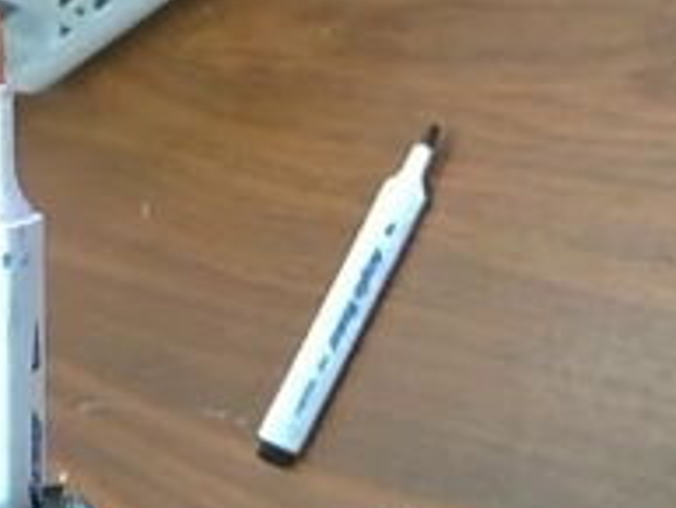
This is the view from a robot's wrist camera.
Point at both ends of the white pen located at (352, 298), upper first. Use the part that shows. (437, 128) and (271, 462)
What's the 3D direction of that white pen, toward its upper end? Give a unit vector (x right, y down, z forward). (0.43, -0.90, 0.07)
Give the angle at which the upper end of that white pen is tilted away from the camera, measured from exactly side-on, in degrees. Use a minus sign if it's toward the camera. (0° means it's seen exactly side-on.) 3
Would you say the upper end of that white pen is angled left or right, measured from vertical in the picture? Right.
